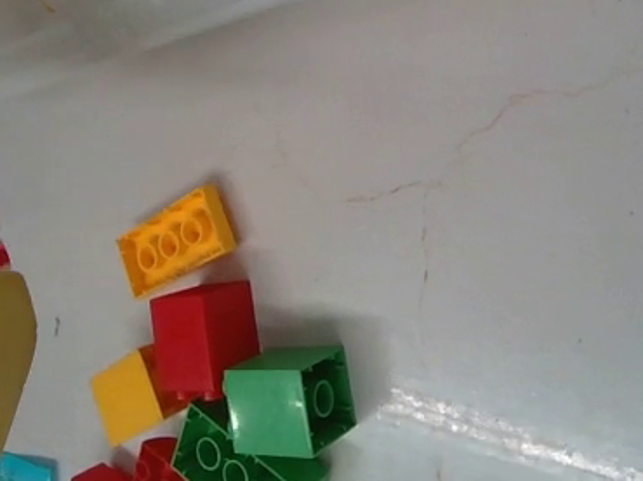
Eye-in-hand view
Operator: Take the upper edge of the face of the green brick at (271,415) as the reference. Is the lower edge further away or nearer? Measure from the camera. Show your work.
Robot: Normal (right, down, forward): (-0.54, 0.13, -0.83)
Result: Further away.
